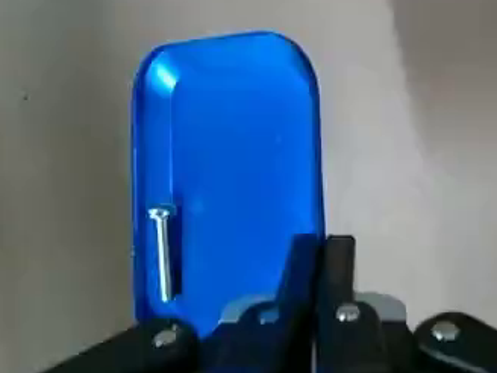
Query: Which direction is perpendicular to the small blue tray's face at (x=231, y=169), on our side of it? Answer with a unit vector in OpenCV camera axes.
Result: x=-0.23, y=0.13, z=-0.96
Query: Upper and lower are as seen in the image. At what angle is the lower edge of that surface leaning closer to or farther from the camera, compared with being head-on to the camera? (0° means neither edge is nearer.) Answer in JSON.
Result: {"direction": "farther", "degrees": 6}
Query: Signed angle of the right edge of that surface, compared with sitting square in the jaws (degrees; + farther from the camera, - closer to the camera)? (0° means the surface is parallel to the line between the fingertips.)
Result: -3
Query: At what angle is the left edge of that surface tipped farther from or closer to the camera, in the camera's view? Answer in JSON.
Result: {"direction": "farther", "degrees": 15}
